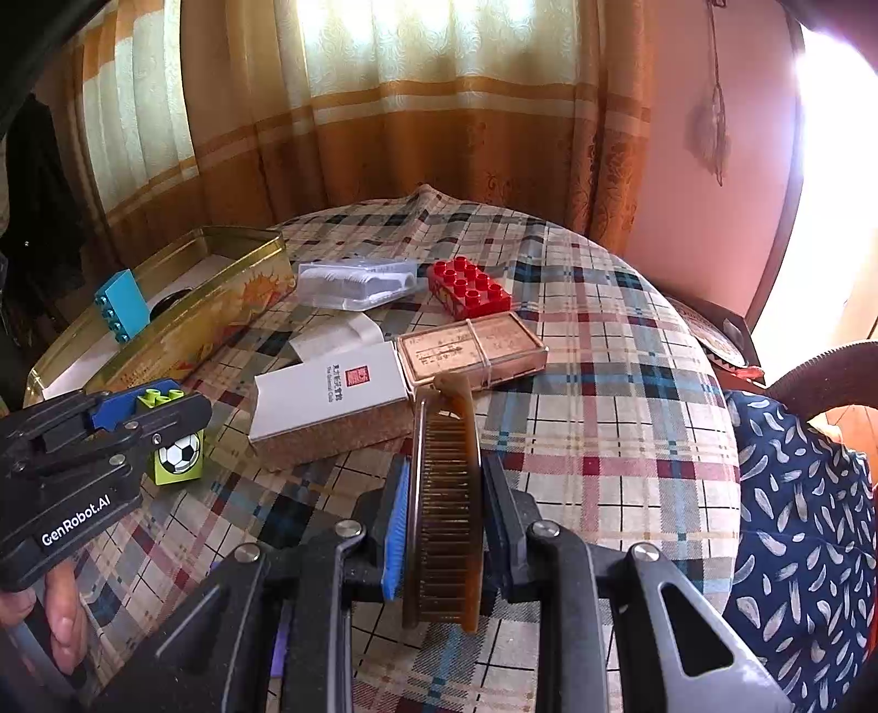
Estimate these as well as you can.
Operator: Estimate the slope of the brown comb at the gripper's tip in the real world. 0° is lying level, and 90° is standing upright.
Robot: 0 deg
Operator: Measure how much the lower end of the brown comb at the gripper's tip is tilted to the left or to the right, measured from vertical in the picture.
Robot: 1 deg left
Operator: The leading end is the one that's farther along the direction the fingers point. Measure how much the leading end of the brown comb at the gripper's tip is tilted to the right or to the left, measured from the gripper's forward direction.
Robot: 1 deg right
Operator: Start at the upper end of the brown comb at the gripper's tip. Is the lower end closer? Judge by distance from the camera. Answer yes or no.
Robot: yes
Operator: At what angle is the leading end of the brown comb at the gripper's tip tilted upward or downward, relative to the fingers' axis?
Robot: 30 deg up
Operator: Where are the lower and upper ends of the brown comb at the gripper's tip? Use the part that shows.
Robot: [443, 632] and [445, 370]
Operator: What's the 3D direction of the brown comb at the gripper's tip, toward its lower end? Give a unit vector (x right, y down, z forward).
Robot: x=-0.02, y=0.66, z=-0.75
